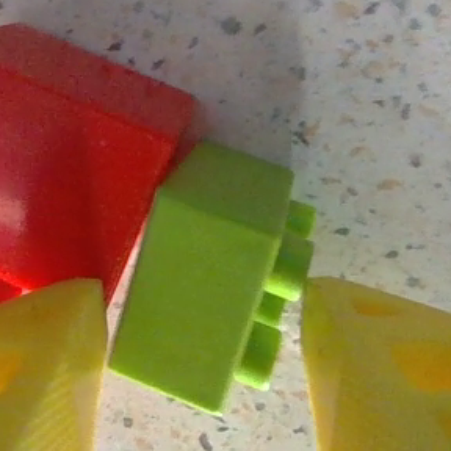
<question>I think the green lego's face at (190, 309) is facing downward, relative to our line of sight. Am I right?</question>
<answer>Yes.</answer>
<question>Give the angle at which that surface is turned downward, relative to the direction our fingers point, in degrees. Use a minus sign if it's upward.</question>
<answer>-19</answer>
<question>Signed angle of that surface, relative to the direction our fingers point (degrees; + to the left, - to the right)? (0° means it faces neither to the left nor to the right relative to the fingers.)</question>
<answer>10</answer>
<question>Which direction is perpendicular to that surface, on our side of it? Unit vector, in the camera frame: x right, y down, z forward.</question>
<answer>[-0.13, 0.35, -0.93]</answer>
